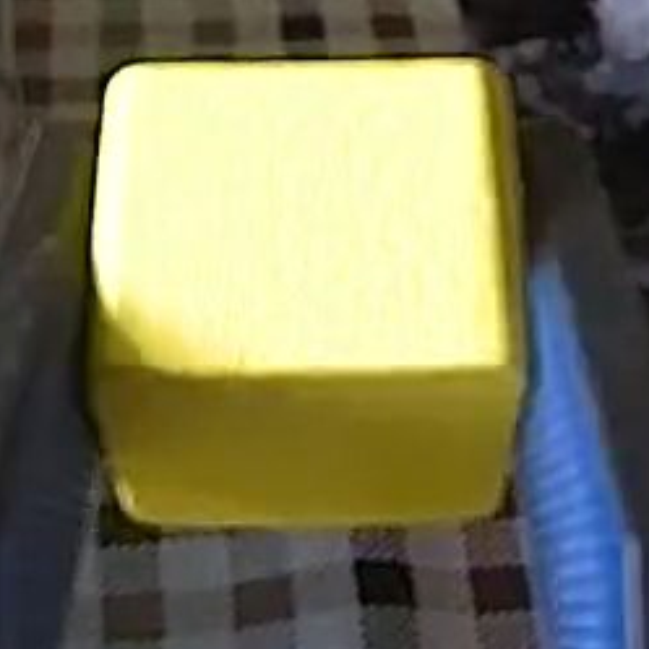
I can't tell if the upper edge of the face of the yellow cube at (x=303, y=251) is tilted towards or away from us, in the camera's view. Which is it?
away
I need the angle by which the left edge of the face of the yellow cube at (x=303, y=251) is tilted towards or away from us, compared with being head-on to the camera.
away by 2°
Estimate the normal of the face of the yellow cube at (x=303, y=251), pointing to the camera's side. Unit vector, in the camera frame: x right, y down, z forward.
x=-0.01, y=-0.39, z=-0.92
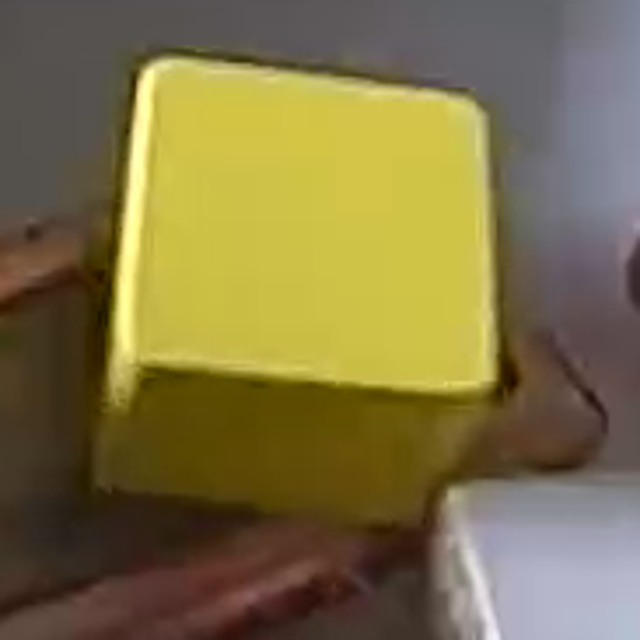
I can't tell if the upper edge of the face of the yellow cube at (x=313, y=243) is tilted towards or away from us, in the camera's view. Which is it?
away
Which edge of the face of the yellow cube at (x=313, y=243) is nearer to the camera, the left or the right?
left
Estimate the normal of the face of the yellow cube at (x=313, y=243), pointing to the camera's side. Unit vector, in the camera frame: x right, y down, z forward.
x=0.16, y=-0.48, z=-0.86
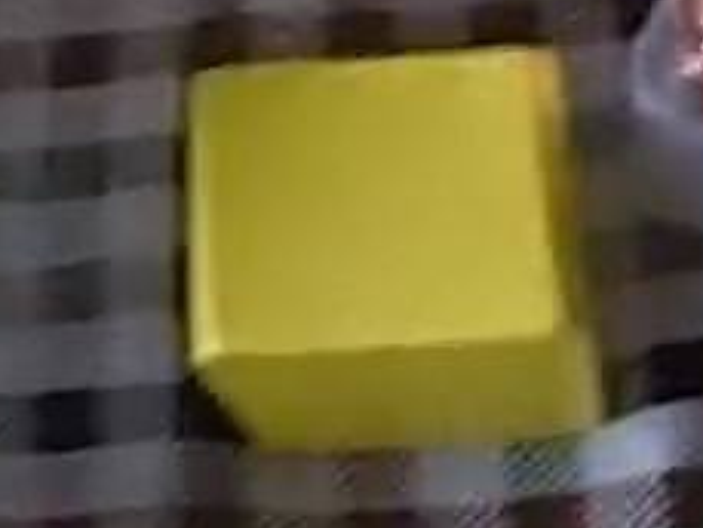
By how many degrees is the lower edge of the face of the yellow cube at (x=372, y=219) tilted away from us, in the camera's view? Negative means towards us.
-21
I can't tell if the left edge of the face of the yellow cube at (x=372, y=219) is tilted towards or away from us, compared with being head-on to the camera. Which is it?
away
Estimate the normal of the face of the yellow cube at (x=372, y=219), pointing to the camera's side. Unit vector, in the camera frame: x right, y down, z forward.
x=-0.17, y=-0.33, z=-0.93
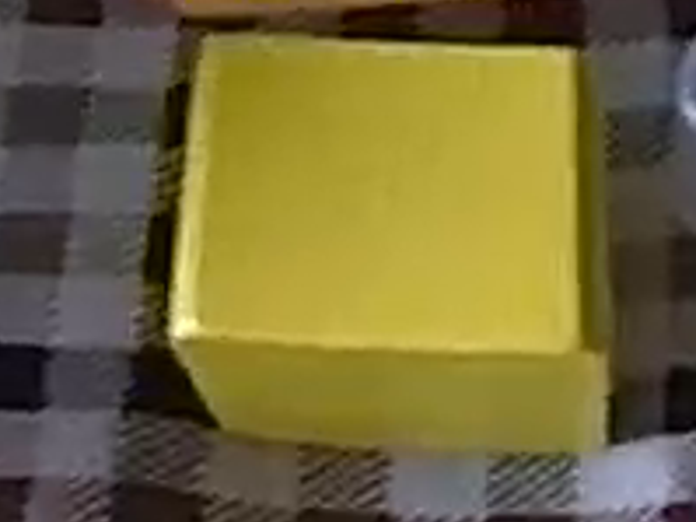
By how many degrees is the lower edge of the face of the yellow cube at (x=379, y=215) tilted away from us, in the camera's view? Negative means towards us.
-21
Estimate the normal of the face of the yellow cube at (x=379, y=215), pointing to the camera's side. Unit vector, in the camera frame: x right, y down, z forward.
x=-0.09, y=-0.34, z=-0.94
